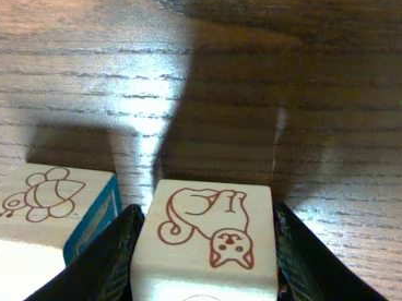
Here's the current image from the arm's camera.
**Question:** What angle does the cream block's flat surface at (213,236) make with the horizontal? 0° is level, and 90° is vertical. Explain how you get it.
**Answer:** Normal (right, down, forward): [0.00, -0.84, -0.54]
Up: [-0.18, 0.53, -0.83]
Result: 90°.

